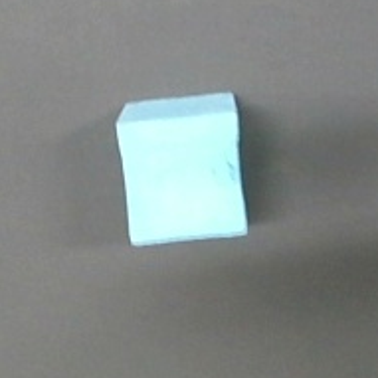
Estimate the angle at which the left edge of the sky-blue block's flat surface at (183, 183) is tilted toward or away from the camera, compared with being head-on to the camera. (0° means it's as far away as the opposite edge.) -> 2° away from the camera
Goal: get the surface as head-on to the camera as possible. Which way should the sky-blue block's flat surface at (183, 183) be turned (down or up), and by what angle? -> Turn it 9° up
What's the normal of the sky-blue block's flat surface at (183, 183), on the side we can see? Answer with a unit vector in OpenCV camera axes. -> (-0.02, 0.16, -0.99)
